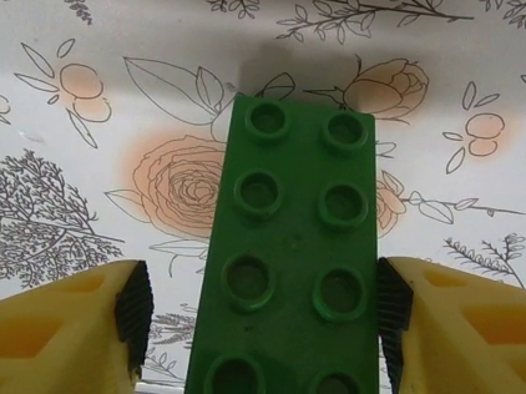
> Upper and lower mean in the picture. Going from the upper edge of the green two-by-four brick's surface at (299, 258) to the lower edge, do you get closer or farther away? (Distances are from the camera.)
Closer
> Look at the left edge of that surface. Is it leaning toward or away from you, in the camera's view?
Toward
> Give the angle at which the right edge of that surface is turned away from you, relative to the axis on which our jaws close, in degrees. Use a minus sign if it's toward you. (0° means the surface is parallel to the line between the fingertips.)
5
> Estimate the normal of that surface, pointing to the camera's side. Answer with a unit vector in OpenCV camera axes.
[0.08, -0.33, -0.94]
